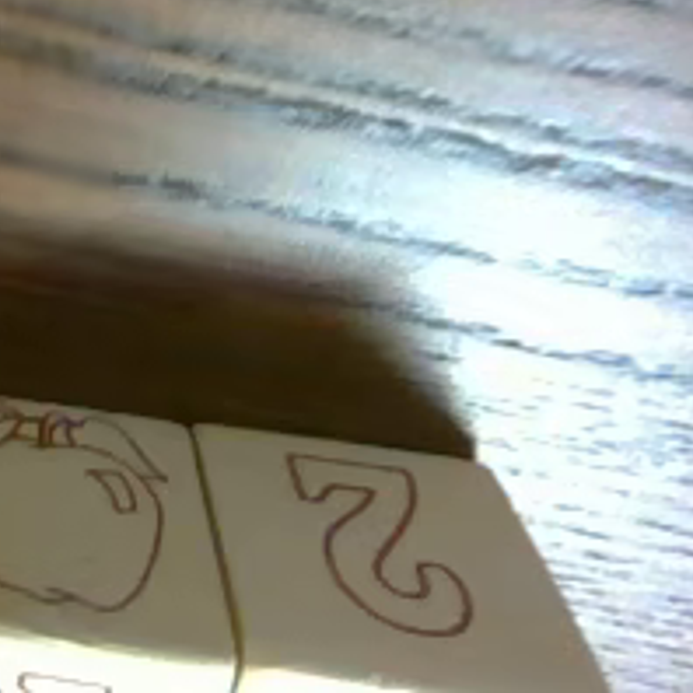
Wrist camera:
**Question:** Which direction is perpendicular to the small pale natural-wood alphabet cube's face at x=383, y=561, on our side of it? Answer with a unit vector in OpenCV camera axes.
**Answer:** x=0.30, y=-0.74, z=-0.60

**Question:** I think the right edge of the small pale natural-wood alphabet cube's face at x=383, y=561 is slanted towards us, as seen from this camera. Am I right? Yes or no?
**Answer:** No

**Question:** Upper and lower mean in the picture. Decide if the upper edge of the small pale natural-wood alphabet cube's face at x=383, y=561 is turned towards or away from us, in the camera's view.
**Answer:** Away from us

